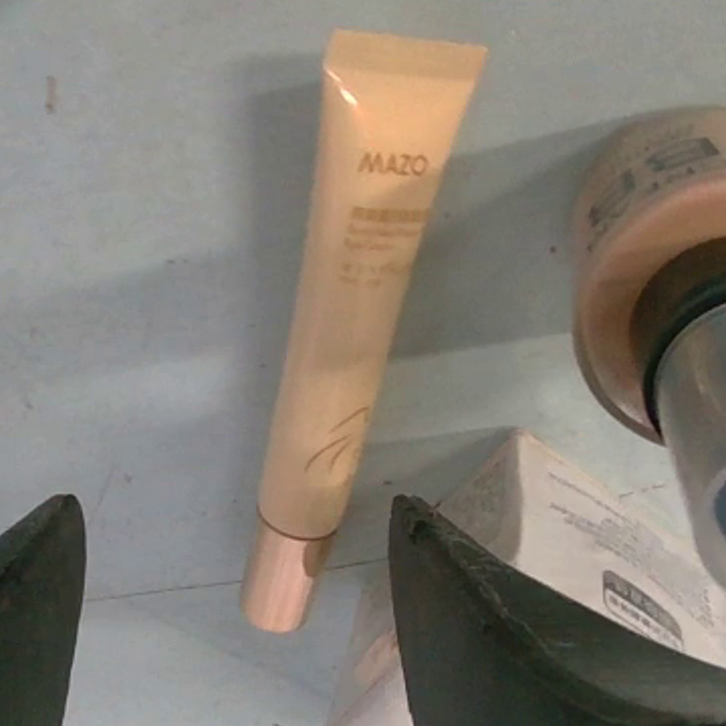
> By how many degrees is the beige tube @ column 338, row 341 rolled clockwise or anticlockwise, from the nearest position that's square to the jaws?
9 degrees clockwise
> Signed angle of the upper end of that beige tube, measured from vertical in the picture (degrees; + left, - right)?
-13
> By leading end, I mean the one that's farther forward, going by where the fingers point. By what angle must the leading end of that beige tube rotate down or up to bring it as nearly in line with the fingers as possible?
turn it 70 degrees down
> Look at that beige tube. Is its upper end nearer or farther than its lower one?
nearer
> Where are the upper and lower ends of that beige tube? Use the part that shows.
column 408, row 33 and column 272, row 631
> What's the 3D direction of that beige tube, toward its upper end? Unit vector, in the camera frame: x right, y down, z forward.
x=0.21, y=-0.88, z=-0.43
